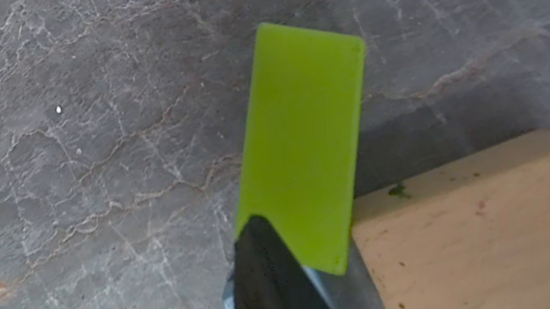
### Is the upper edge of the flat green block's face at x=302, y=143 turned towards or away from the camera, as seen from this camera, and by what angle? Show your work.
Normal (right, down, forward): x=-0.04, y=0.09, z=-0.99
Result: 4° towards

